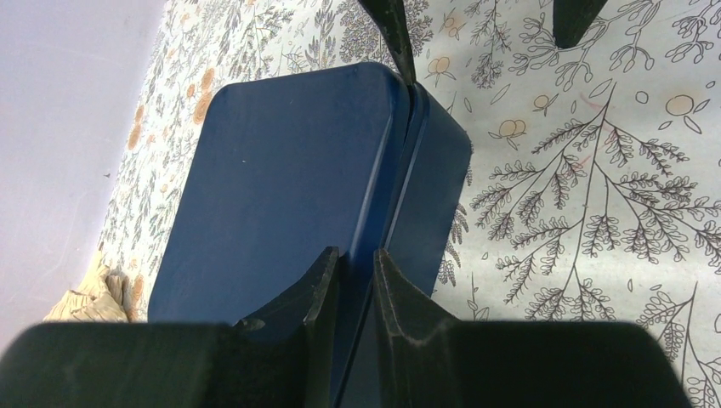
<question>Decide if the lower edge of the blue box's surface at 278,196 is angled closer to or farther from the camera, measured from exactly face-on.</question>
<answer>closer to the camera</answer>
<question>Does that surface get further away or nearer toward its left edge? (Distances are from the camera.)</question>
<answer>further away</answer>
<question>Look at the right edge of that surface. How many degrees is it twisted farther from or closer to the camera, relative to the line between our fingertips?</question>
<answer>40° closer to the camera</answer>
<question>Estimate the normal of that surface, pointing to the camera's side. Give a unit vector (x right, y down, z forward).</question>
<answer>(-0.64, -0.22, -0.73)</answer>
